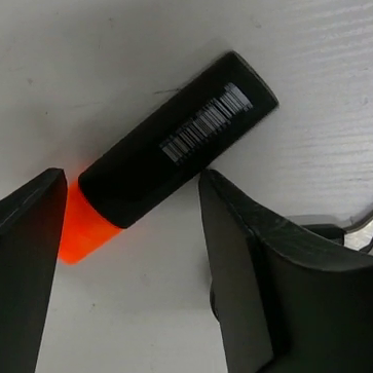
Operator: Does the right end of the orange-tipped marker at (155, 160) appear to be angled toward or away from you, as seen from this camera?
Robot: Toward
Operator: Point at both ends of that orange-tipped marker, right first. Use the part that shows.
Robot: (255, 72) and (53, 248)
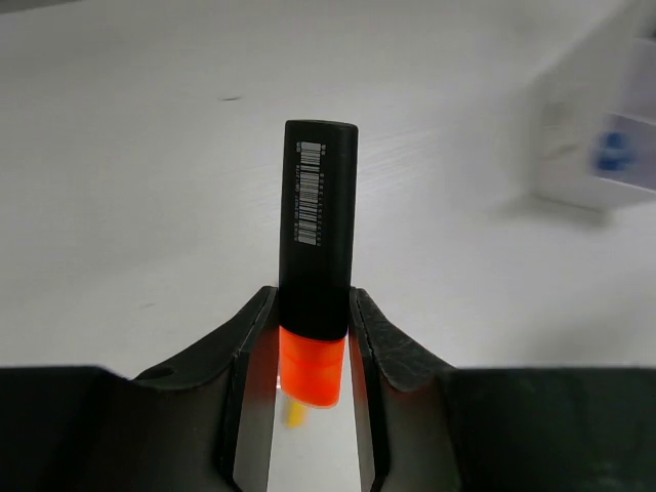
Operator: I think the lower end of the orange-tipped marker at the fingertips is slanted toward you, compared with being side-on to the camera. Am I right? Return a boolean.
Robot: False
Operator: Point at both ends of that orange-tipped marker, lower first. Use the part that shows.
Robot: (307, 406) and (325, 121)
